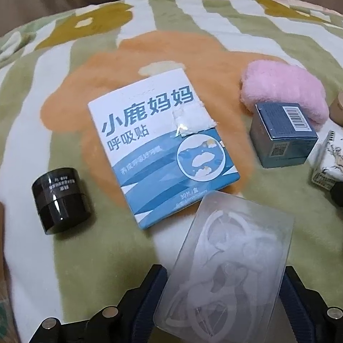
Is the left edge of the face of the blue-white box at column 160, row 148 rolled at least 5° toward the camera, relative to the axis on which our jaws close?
yes
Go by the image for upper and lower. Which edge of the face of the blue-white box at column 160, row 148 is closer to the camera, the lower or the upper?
the lower edge
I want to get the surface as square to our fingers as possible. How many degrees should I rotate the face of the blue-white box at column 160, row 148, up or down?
turn it down by 17°
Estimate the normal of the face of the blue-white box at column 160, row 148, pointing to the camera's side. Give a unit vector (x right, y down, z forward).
x=0.08, y=-0.21, z=-0.97
